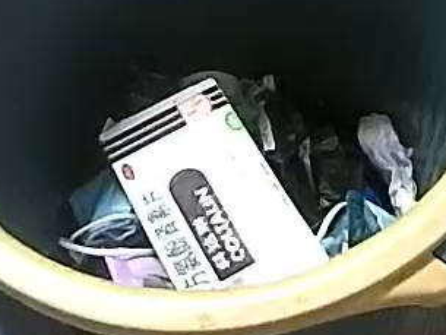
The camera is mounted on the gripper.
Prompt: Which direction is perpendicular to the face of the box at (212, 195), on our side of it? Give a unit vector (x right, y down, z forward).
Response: [-0.23, -0.44, -0.87]

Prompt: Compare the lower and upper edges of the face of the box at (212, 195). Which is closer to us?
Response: lower

